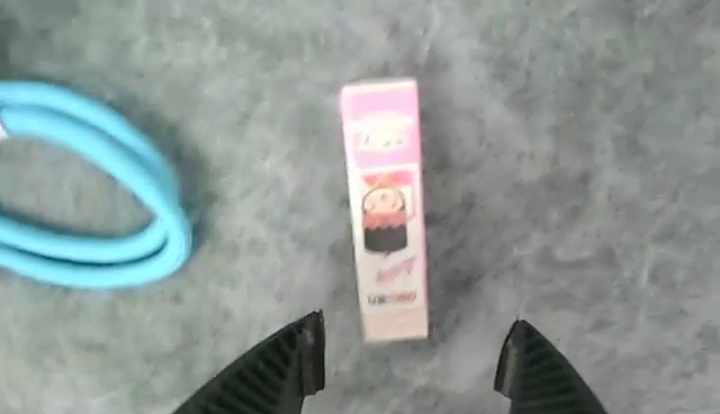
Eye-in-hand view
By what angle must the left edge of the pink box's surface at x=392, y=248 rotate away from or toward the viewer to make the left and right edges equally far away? Turn it away from the viewer by 5°
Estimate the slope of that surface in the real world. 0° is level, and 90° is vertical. 7°
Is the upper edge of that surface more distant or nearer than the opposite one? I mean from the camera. Nearer
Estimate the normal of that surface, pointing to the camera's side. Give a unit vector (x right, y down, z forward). [0.02, 0.31, -0.95]
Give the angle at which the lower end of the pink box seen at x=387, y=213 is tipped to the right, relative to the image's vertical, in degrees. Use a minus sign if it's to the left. 5
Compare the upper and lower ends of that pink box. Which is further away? Lower
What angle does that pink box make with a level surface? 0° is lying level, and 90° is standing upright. 5°
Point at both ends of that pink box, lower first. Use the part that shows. x=398, y=340 and x=377, y=81
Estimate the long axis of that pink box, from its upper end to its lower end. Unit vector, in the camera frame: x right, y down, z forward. [0.10, 0.95, 0.28]
